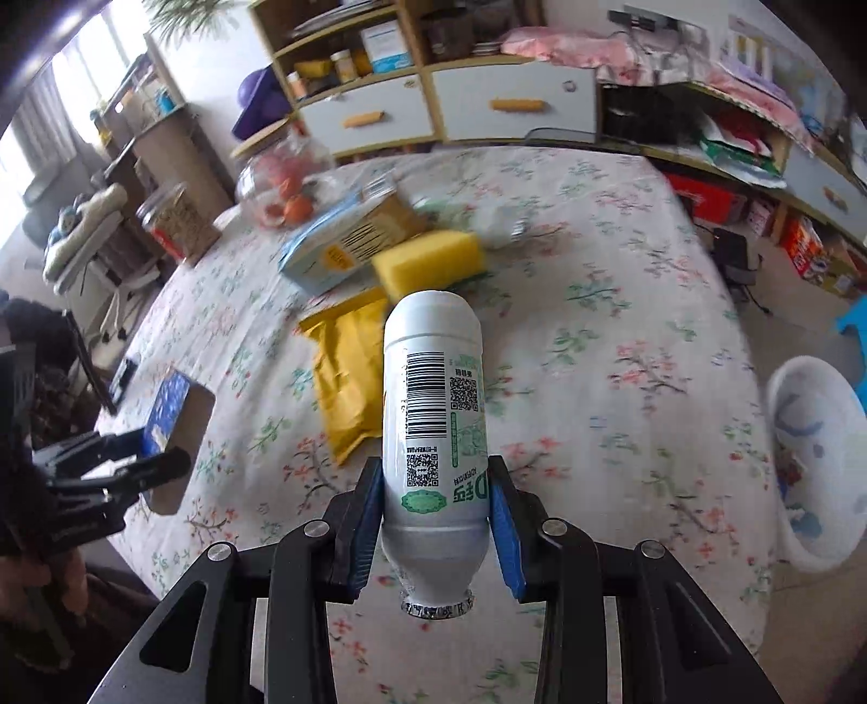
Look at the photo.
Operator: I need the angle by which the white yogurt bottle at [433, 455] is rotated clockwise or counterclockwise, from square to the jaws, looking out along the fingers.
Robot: 2° counterclockwise
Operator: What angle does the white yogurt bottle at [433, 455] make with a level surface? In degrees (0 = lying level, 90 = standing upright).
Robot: 13°
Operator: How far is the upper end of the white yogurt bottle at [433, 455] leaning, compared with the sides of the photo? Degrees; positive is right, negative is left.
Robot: -1
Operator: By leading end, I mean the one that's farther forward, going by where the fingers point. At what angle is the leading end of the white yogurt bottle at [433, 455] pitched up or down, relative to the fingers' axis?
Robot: 59° up
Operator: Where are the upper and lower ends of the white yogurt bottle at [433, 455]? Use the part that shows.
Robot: [430, 291] and [437, 618]
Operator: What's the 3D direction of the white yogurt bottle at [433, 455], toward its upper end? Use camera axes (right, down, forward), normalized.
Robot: x=-0.02, y=-0.93, z=0.36
